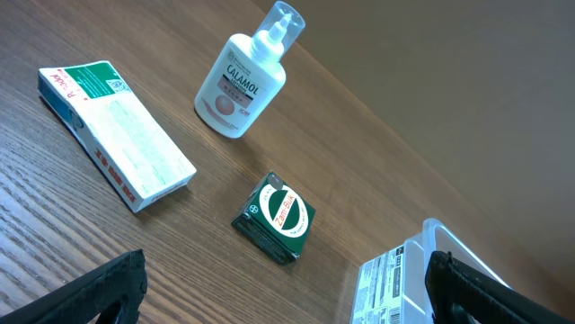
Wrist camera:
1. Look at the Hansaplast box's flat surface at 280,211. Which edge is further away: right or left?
right
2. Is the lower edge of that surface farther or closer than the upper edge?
closer
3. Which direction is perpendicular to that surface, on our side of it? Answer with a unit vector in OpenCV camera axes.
(0.56, -0.55, -0.62)
